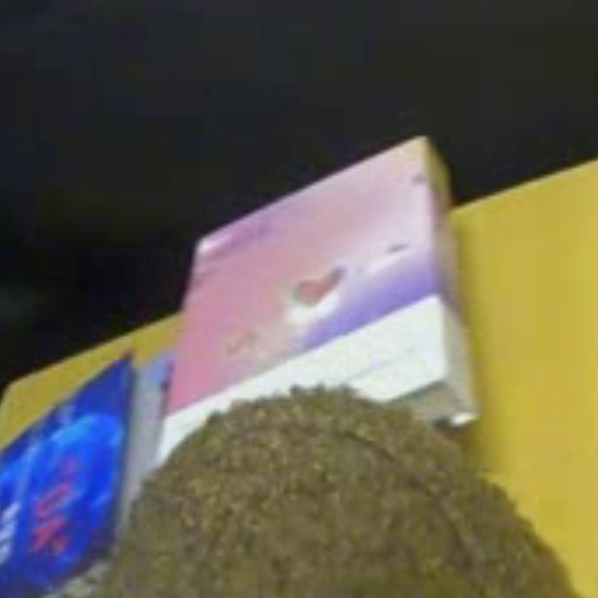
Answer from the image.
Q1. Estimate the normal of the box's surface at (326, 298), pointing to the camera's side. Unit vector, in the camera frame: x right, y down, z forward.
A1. [-0.50, -0.72, -0.48]

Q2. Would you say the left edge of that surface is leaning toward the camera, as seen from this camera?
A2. no

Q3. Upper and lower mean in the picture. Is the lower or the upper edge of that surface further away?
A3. the upper edge

